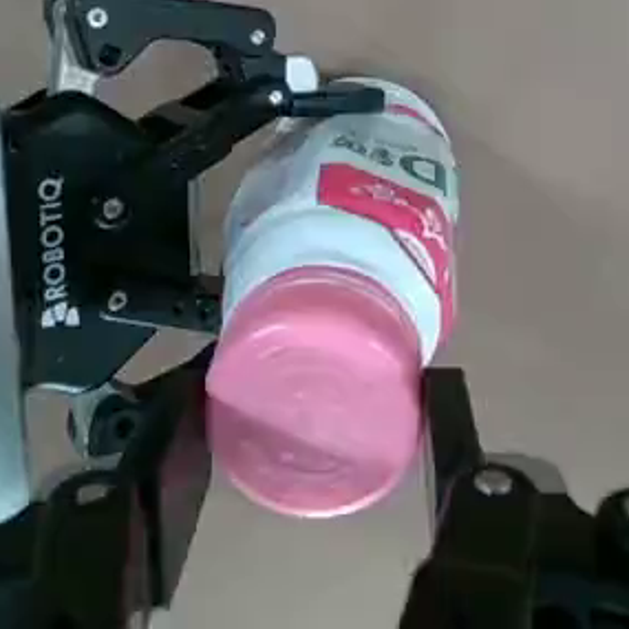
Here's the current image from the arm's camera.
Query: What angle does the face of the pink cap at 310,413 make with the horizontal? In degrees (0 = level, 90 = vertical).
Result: 8 deg
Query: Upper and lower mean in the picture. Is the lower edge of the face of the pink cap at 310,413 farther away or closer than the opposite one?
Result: farther away
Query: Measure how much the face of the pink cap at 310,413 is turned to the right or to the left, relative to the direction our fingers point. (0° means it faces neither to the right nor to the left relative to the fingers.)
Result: 0 deg
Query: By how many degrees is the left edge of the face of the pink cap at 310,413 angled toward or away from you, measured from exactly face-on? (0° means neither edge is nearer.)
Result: away by 4 deg
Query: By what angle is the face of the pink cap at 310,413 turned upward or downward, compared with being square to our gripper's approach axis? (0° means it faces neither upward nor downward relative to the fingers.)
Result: up by 6 deg
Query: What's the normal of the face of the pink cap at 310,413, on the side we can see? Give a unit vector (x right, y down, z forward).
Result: (-0.06, 0.25, -0.97)
